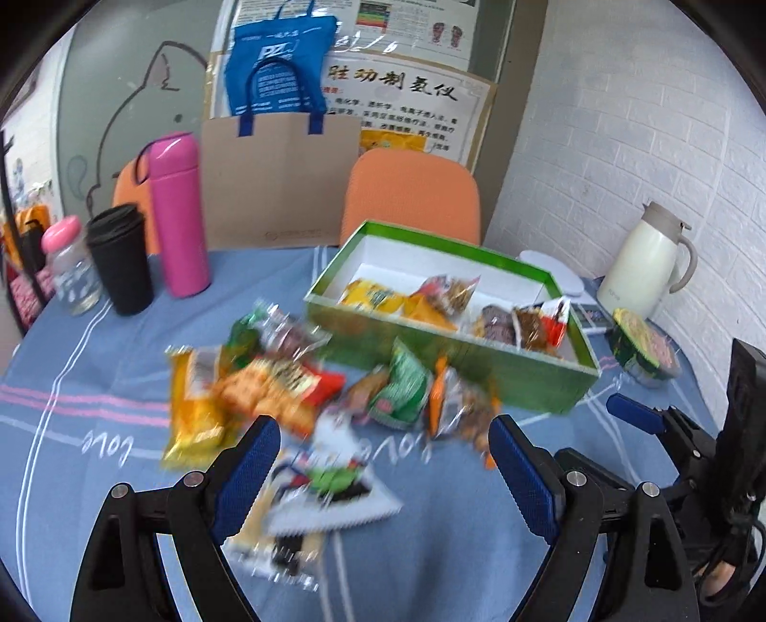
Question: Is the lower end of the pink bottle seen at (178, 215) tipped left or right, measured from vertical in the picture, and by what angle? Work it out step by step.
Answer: Ends: lower (192, 295); upper (173, 134)
Result: Right by 7 degrees.

